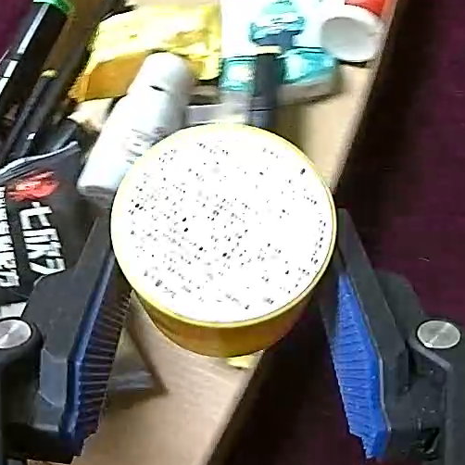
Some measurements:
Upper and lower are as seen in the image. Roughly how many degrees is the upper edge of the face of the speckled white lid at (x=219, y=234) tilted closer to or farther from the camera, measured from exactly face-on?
26 degrees farther
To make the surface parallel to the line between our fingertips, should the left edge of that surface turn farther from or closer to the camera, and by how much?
turn it 2 degrees closer to the camera
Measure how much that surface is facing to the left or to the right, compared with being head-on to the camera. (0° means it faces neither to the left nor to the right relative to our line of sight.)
2 degrees left
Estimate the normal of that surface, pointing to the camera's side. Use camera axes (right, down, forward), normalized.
[-0.01, -0.44, -0.90]
